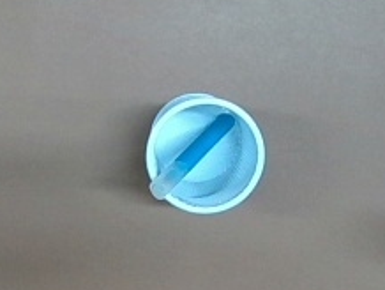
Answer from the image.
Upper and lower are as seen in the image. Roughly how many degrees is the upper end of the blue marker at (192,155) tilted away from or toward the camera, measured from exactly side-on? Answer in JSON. {"direction": "away", "degrees": 48}
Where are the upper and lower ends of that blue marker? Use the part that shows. (231,115) and (153,194)
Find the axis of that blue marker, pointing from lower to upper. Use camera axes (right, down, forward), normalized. [0.47, -0.48, 0.74]
